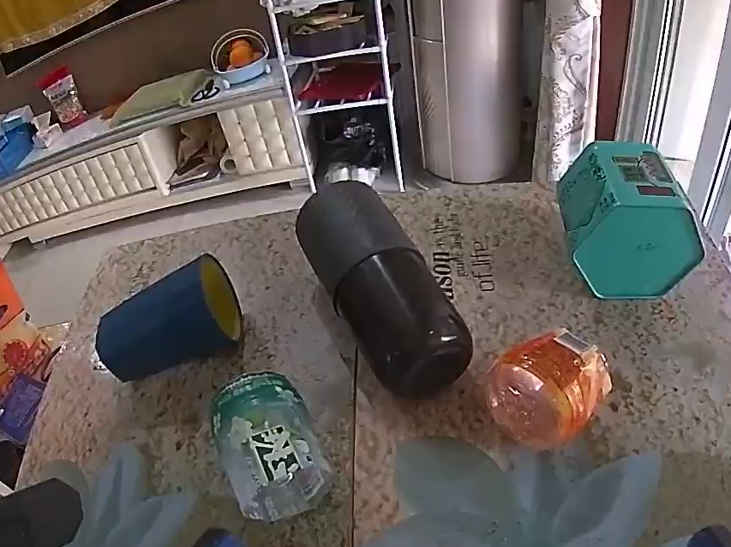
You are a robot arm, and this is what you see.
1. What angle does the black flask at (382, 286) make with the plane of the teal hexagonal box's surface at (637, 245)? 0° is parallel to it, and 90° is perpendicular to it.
62 degrees
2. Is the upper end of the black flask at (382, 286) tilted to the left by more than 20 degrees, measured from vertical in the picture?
Yes
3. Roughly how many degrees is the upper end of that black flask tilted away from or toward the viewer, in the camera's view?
Away by 37 degrees
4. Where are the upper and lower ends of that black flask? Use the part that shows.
(323, 184) and (442, 389)
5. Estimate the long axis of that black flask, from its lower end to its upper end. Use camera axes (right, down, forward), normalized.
x=-0.39, y=-0.69, z=0.61
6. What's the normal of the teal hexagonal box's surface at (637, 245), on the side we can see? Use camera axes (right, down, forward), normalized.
x=-0.08, y=0.71, z=-0.70
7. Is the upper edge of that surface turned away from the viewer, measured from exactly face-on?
No
